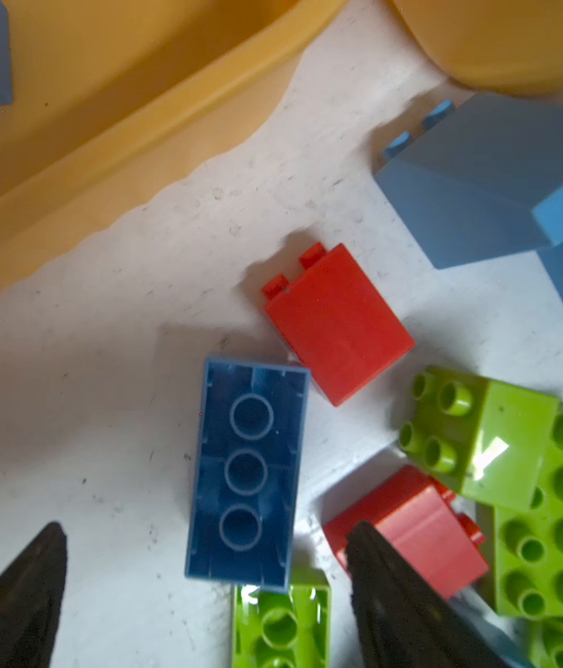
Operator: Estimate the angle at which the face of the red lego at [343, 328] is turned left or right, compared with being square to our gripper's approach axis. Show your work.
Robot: Normal (right, down, forward): (0.13, 0.05, -0.99)
Fingers: (-0.19, -0.47, 0.86)
Result: Left by 5°.
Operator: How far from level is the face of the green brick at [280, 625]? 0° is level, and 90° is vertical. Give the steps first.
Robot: Normal (right, down, forward): (0.17, 0.07, -0.98)
Up: (0.15, 0.06, -0.99)
Result: 1°.
